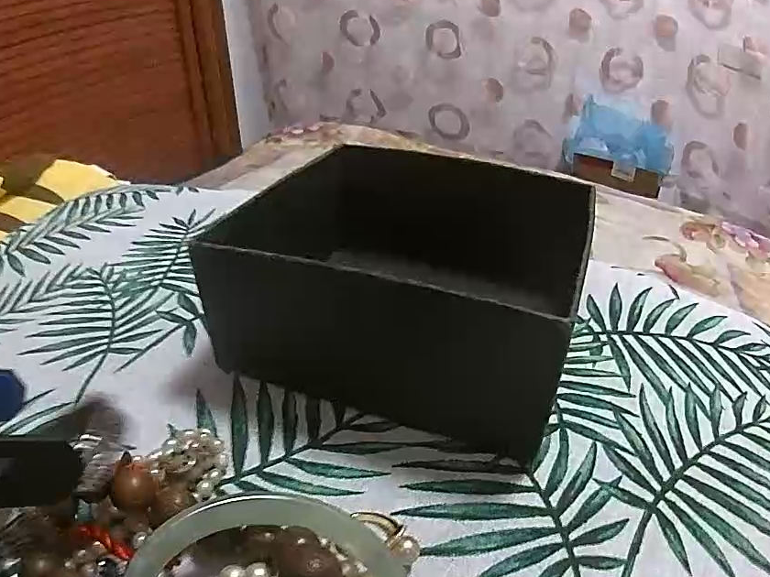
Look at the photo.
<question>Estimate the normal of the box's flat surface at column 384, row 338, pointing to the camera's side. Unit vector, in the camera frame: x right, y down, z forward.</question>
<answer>[-0.37, 0.47, -0.80]</answer>
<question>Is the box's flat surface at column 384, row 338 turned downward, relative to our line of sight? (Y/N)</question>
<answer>Y</answer>
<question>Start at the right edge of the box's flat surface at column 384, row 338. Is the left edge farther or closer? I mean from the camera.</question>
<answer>farther</answer>
